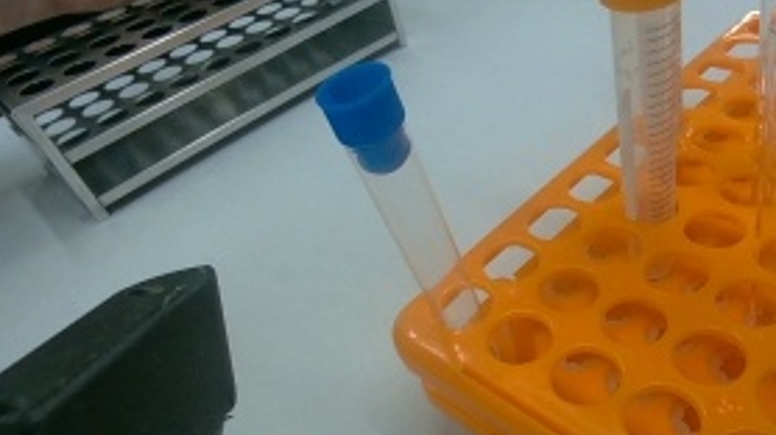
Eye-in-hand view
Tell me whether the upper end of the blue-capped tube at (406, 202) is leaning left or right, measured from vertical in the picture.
Left
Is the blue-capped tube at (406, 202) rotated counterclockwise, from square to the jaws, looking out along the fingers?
Yep
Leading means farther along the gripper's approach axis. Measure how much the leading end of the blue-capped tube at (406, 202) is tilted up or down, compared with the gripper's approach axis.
Down by 56 degrees
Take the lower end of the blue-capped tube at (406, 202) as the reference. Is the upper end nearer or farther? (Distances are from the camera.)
Nearer
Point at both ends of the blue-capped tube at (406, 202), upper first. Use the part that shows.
(345, 70) and (462, 326)
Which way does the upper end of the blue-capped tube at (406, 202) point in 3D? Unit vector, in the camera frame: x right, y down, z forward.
(-0.34, -0.68, -0.65)
